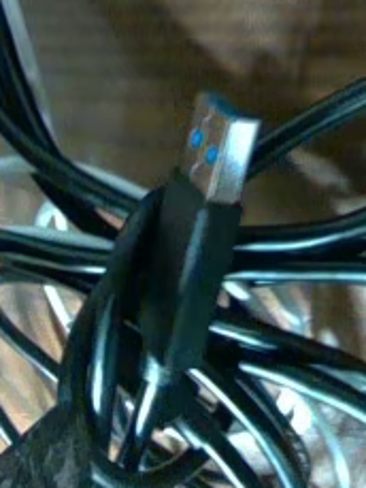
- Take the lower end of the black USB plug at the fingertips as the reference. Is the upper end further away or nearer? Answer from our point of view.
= Nearer
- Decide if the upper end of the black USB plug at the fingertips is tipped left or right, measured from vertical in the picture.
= Right
